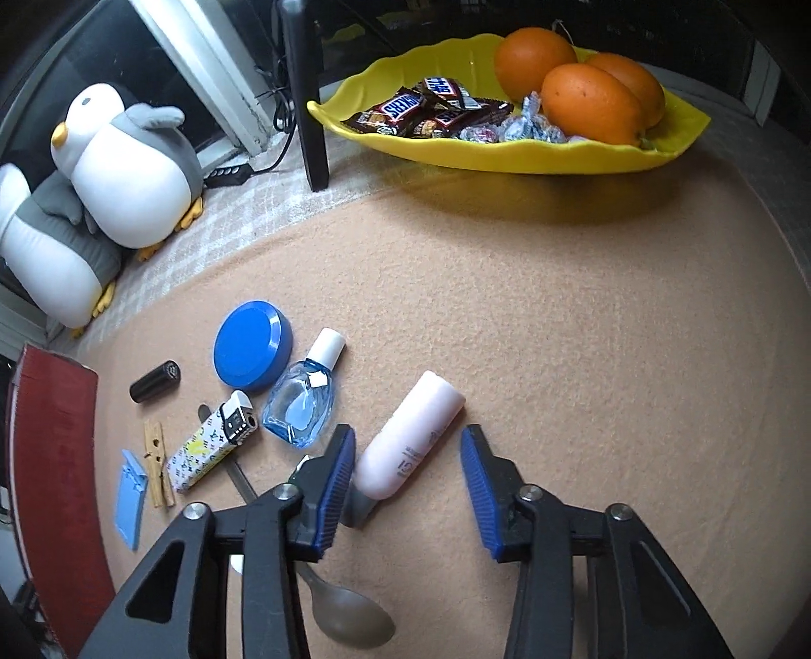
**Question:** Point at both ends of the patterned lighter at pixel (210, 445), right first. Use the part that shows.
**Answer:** (254, 404) and (167, 485)

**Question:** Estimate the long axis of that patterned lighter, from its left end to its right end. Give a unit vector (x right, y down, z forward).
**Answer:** [0.80, -0.61, 0.00]

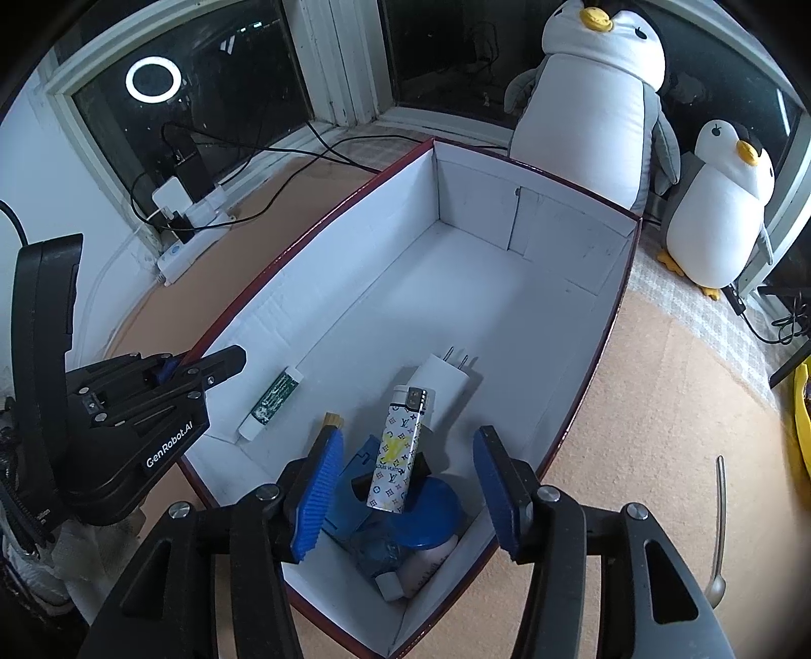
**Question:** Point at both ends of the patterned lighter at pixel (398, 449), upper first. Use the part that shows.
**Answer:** (412, 386) and (383, 510)

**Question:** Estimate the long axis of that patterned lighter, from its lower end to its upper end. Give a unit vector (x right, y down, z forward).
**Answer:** [0.21, -0.85, 0.49]

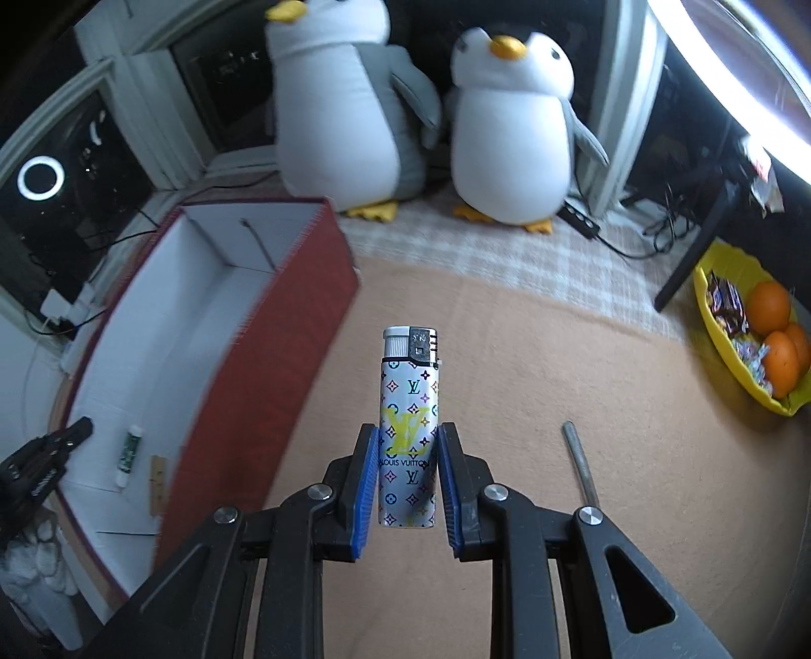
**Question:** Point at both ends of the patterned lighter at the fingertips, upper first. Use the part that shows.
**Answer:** (412, 326) and (403, 527)

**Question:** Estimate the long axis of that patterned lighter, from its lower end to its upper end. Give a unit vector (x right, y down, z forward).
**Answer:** [0.04, -0.97, 0.25]

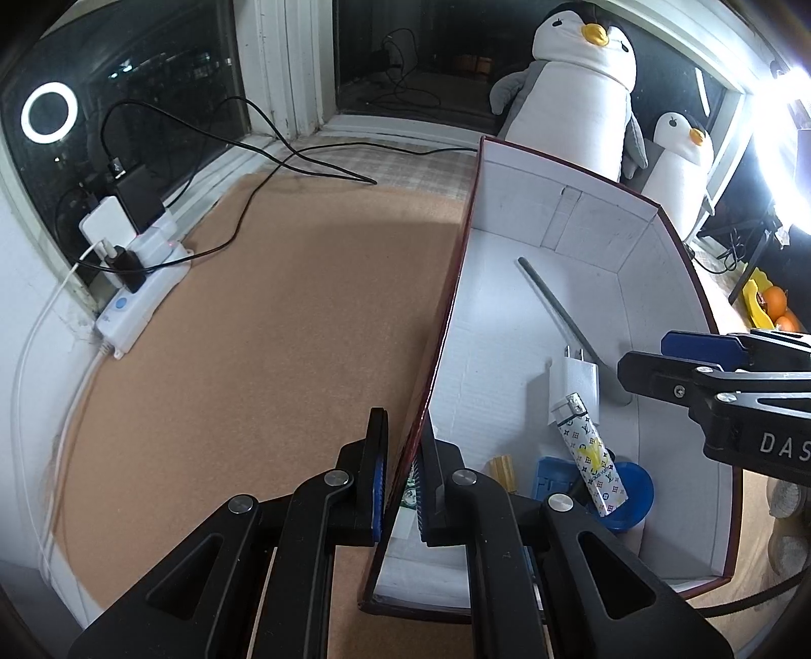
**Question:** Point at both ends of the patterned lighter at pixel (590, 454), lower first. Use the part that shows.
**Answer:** (613, 512) and (563, 397)

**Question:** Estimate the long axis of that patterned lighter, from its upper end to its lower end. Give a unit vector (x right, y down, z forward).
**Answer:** [0.27, 0.77, -0.58]

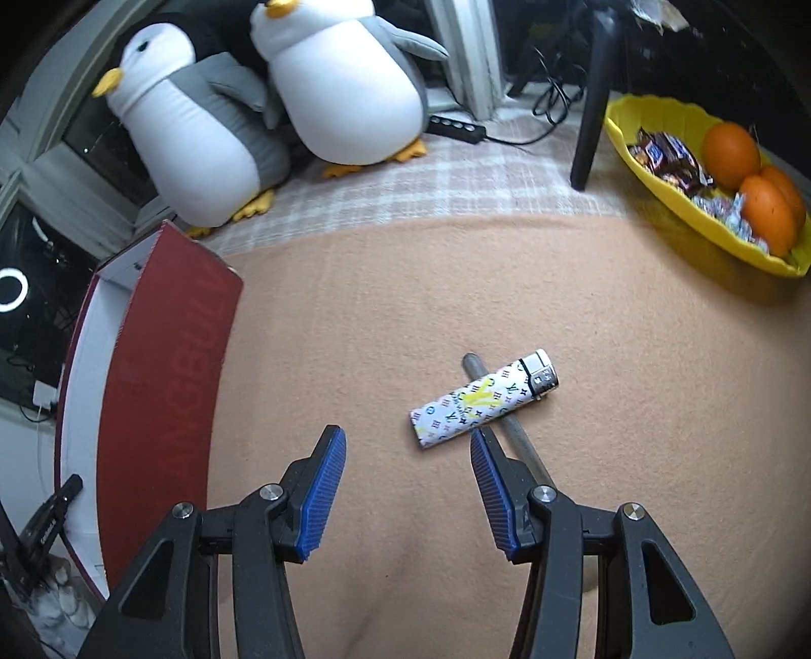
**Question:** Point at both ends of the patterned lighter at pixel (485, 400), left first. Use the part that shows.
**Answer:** (414, 432) and (553, 366)

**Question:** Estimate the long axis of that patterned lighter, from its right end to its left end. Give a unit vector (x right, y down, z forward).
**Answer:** [-0.88, 0.45, 0.15]

